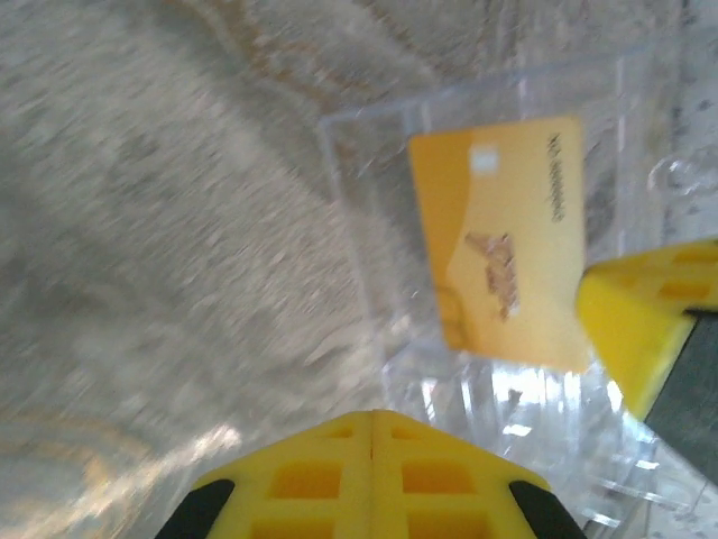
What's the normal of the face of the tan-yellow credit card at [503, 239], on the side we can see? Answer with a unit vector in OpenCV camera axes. (-0.66, 0.41, -0.63)
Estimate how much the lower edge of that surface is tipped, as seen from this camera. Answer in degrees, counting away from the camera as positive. 23
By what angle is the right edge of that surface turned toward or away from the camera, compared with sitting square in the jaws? Toward the camera by 40 degrees
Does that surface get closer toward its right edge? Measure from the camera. Yes
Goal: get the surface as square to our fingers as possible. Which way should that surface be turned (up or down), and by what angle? Turn it up by 7 degrees
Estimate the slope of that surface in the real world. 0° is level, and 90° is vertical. 87 degrees
